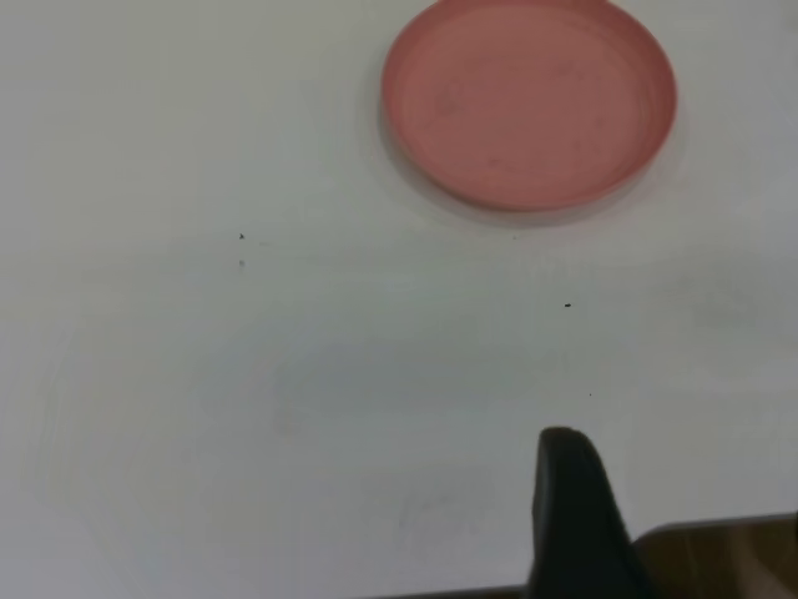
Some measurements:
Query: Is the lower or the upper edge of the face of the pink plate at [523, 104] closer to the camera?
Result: Lower.
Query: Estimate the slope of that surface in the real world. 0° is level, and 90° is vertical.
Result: 0°.
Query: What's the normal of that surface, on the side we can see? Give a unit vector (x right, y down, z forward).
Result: x=-0.03, y=-0.43, z=-0.90
